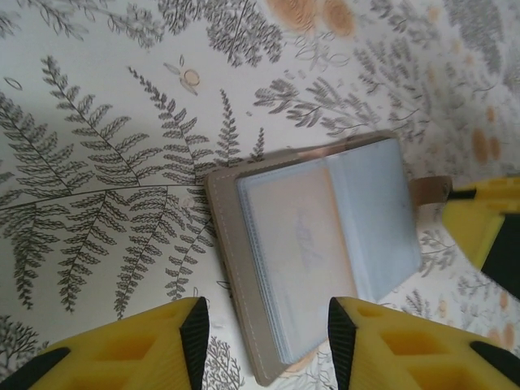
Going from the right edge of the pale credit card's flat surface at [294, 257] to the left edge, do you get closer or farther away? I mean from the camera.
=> Closer.
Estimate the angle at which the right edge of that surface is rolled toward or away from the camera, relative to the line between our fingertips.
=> 37 degrees away.
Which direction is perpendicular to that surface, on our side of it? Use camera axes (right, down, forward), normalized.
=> [0.58, -0.07, -0.81]
